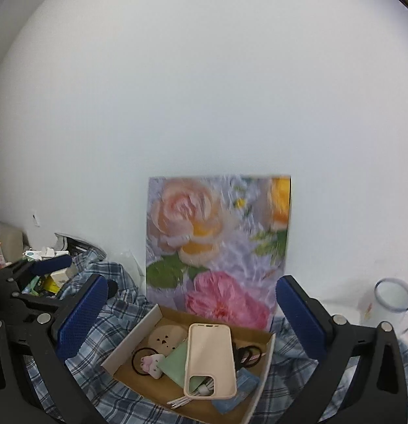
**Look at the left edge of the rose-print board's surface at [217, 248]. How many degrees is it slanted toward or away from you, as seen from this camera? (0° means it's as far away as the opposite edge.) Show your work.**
Normal (right, down, forward): (-0.42, -0.01, -0.91)
Result: 21 degrees away from me

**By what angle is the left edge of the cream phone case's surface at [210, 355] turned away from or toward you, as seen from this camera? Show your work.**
Normal (right, down, forward): (0.01, -0.96, -0.29)
Result: 3 degrees toward me

